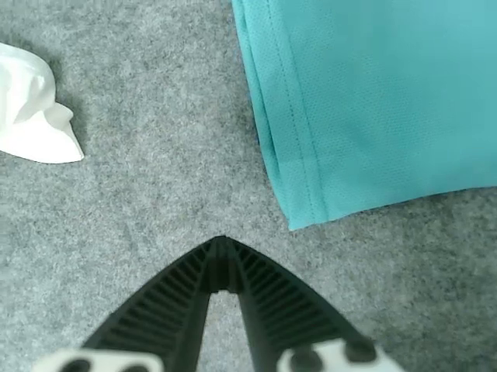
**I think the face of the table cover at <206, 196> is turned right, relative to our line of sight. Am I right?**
no

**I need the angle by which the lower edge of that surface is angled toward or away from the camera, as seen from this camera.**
10° away

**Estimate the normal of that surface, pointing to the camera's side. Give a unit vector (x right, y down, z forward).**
[-0.10, 0.15, -0.98]

